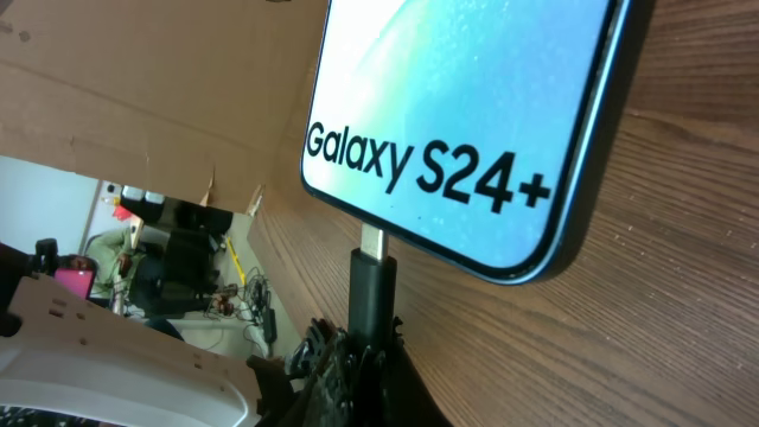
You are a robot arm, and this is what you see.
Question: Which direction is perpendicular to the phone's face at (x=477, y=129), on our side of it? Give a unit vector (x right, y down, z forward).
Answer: (-0.75, -0.07, -0.66)

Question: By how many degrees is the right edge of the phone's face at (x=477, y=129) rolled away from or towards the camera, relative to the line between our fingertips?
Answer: towards by 49°

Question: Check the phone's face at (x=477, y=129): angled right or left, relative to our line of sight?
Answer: left

